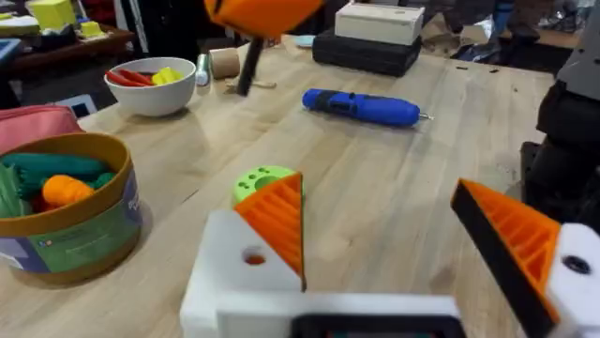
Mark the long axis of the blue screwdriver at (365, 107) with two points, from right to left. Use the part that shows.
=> (432, 119) and (302, 96)
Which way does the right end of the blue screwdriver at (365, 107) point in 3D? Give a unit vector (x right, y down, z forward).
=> x=0.91, y=0.24, z=-0.35
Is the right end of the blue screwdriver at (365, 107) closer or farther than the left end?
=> closer
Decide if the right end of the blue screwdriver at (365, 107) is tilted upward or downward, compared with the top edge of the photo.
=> downward
